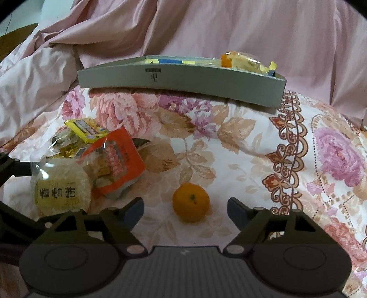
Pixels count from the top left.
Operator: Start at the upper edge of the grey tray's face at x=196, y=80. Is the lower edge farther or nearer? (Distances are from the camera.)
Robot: farther
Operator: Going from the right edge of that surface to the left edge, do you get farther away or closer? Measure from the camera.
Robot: farther away
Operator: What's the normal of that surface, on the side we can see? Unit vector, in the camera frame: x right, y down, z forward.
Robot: x=-0.37, y=0.64, z=-0.68
